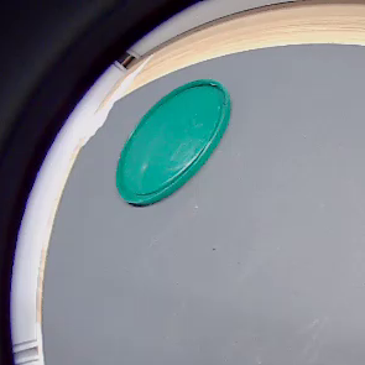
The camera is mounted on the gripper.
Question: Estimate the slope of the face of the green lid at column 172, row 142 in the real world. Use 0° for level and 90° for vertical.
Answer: 0°

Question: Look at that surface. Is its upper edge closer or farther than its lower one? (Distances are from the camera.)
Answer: Farther

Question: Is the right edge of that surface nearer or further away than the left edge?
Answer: Nearer

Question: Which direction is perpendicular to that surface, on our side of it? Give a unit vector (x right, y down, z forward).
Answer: x=-0.53, y=-0.34, z=-0.78

